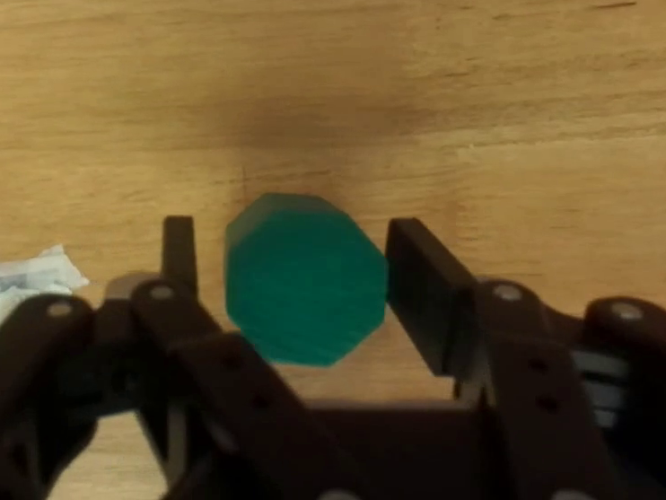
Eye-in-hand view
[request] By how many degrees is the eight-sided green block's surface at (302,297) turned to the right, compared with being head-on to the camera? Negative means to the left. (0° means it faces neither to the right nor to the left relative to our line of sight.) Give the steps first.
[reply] Normal (right, down, forward): [0.16, 0.26, -0.95]
Result: 7
